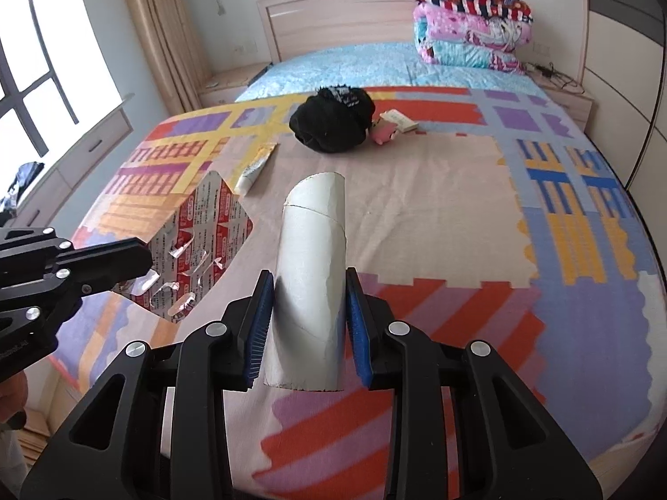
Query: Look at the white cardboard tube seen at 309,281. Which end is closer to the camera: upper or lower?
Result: Lower.
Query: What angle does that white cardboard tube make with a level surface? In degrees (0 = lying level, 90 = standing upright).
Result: 10 degrees.
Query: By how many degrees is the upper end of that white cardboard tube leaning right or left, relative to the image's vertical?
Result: Right by 3 degrees.
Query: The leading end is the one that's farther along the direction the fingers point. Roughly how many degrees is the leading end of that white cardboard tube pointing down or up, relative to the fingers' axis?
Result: Up by 45 degrees.
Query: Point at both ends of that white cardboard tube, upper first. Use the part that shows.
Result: 314,171 and 304,391
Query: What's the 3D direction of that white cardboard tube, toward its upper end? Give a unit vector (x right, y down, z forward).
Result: x=0.01, y=-0.92, z=0.39
